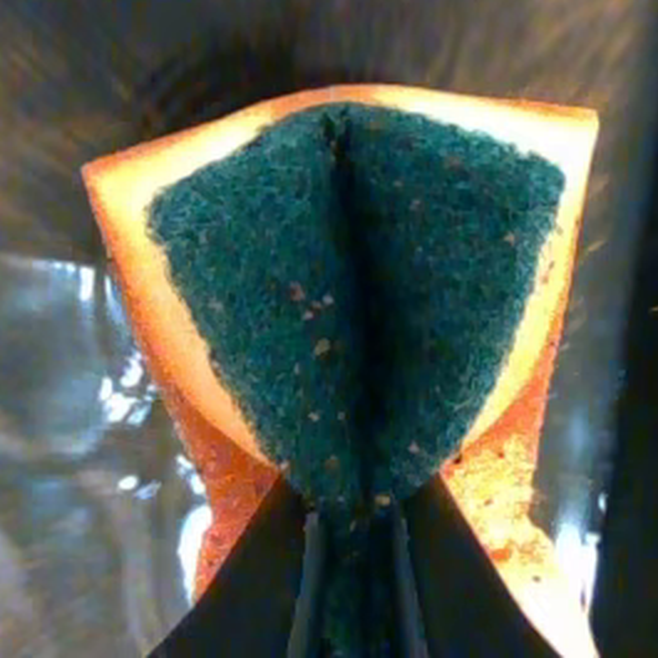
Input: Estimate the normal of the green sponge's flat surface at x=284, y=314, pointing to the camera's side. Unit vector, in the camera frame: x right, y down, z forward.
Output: x=-0.02, y=-0.24, z=-0.97
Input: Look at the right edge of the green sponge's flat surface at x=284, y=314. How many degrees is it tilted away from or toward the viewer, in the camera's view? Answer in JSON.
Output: {"direction": "toward", "degrees": 4}
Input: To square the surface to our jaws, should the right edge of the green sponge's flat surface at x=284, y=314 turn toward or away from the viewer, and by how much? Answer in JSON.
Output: {"turn": "none", "degrees": 0}
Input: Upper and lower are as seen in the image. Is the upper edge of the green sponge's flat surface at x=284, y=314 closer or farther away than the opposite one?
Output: Farther away
